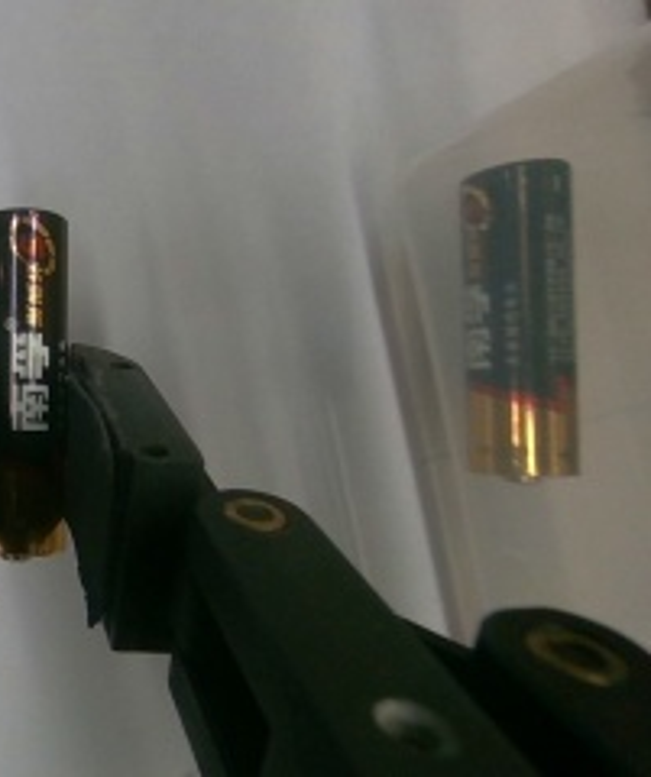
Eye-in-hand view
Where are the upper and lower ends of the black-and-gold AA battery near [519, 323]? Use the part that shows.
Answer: [518, 162] and [520, 480]
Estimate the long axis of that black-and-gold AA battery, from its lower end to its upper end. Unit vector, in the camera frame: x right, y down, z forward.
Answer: [0.00, -1.00, 0.01]
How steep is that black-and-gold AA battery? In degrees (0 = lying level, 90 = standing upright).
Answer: 1 degree.
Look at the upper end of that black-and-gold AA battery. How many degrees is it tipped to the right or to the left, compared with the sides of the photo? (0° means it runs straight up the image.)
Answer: 0 degrees.
